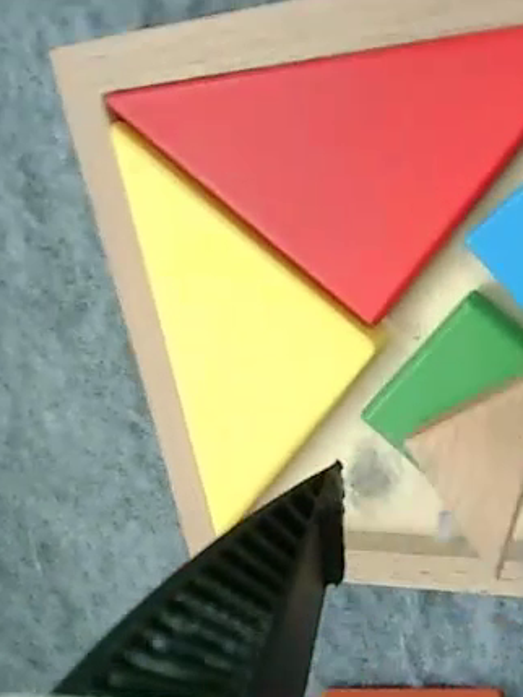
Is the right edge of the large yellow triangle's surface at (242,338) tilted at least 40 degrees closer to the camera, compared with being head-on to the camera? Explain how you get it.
Normal (right, down, forward): (-0.45, 0.34, -0.83)
Result: no
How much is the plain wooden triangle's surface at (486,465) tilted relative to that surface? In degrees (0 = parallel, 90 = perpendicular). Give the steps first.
Normal (right, down, forward): (-0.47, 0.37, -0.80)
Other normal: (-0.45, 0.34, -0.83)
Result: 2 degrees
